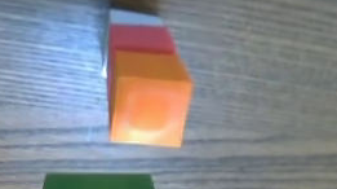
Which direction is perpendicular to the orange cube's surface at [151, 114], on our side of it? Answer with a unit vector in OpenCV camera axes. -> (0.17, 0.38, -0.91)
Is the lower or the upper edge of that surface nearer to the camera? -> Upper
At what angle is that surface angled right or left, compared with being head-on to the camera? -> Right by 8°
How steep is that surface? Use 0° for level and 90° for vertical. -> 3°
